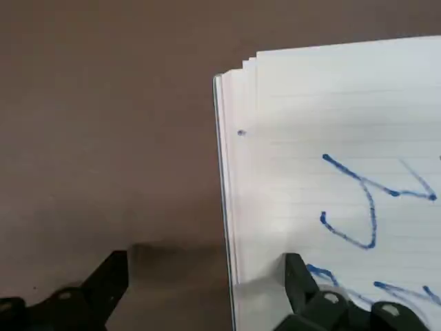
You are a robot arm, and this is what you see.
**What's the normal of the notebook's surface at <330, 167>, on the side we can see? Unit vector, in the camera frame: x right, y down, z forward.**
x=-0.11, y=0.04, z=-0.99

